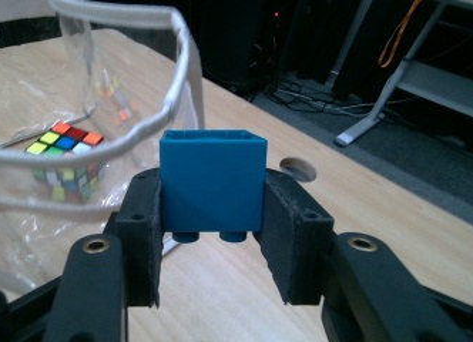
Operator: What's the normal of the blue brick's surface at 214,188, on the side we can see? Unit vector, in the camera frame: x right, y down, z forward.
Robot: (0.17, 0.23, -0.96)
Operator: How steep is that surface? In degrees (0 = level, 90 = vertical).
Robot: 61°
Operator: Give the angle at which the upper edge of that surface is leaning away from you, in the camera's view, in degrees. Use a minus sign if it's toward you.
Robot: -17
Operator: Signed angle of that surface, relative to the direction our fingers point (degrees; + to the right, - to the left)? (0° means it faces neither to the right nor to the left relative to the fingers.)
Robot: 0
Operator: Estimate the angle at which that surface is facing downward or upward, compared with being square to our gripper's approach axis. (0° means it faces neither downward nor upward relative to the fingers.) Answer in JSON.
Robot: {"direction": "up", "degrees": 4}
